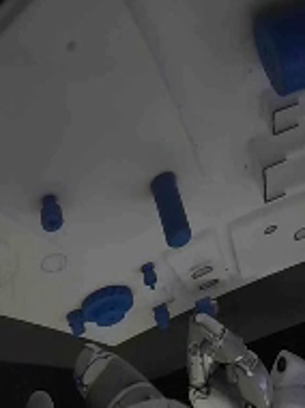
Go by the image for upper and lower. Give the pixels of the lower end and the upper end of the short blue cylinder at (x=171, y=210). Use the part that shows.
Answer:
(x=181, y=246) and (x=160, y=174)
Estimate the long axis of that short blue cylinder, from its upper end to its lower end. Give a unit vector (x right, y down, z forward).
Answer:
[0.27, 0.81, -0.52]
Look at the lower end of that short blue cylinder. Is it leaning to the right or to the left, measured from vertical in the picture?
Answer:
right
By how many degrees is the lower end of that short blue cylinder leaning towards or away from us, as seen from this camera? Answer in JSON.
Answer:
{"direction": "towards", "degrees": 30}
